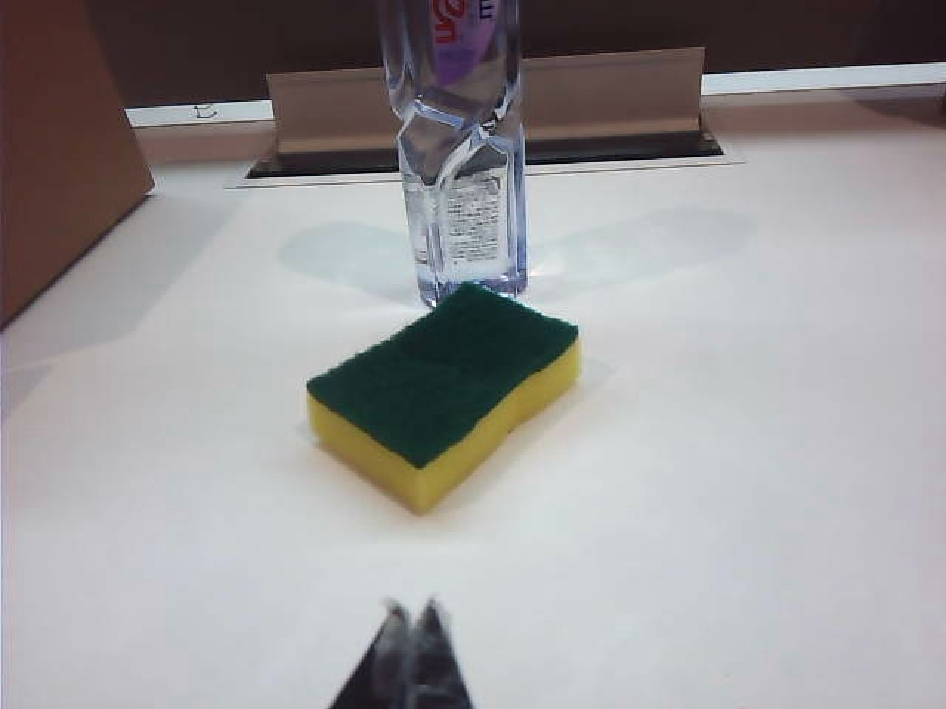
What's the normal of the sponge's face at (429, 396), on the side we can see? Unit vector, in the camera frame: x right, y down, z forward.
(-0.04, -0.77, -0.64)
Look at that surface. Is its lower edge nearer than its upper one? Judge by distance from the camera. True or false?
True
